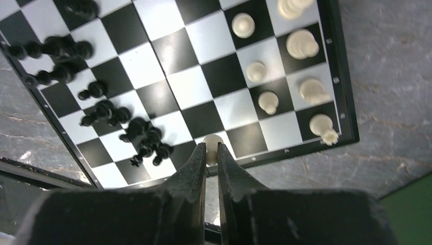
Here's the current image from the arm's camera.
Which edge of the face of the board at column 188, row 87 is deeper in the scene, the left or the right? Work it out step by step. Normal (right, down, forward): x=-0.13, y=0.39, z=-0.91
Result: The left edge
